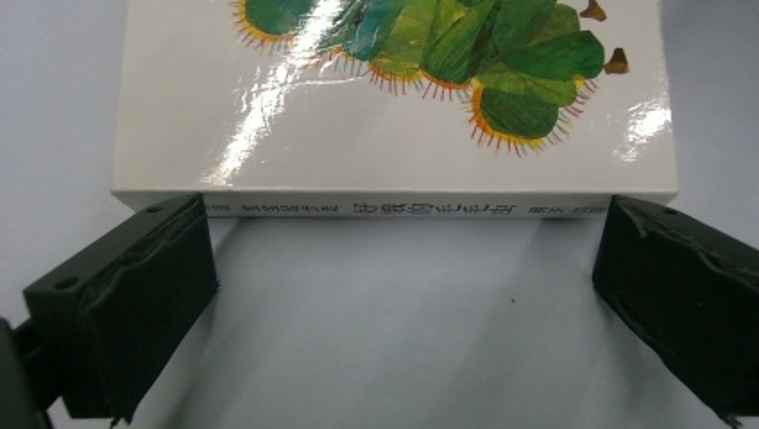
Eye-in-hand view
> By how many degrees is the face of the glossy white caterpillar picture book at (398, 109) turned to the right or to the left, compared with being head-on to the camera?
Right by 3 degrees.
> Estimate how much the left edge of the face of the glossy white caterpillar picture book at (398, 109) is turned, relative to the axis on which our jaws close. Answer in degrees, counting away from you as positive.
0
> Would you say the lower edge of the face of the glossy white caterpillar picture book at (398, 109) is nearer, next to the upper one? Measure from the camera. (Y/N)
Y
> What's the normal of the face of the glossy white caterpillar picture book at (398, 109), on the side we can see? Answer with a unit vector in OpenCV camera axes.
x=0.01, y=-0.19, z=-0.98
